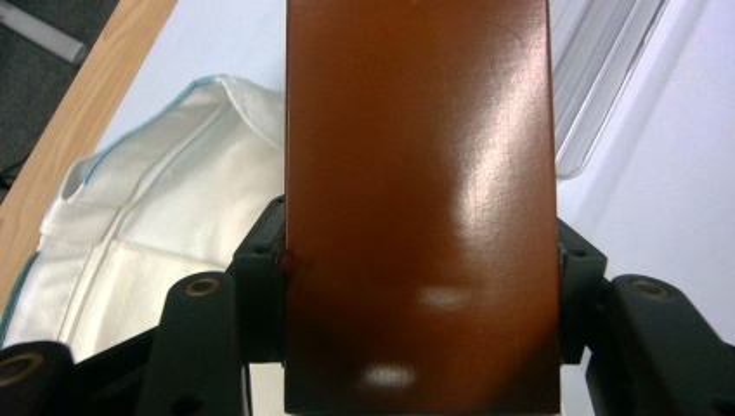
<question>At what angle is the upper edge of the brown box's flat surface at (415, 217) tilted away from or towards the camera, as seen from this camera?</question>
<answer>Away by 1°</answer>
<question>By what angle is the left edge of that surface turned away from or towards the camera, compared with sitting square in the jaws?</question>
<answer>Away by 3°</answer>
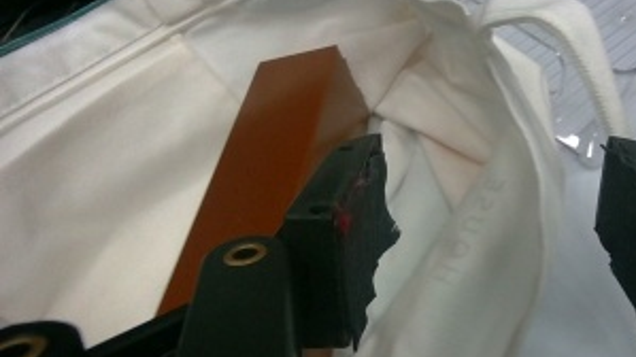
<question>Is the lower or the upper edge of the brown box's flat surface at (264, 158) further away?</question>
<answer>Upper</answer>
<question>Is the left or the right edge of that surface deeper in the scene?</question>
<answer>Left</answer>
